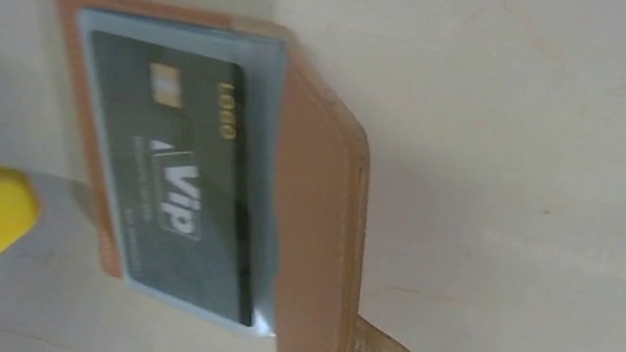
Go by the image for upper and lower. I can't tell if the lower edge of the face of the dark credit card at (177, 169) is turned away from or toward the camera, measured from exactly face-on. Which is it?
Away from the camera.
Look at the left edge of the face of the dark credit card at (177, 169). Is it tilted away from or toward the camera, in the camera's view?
Away from the camera.
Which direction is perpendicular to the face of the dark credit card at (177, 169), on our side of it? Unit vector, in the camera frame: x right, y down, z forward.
x=-0.52, y=0.31, z=-0.80
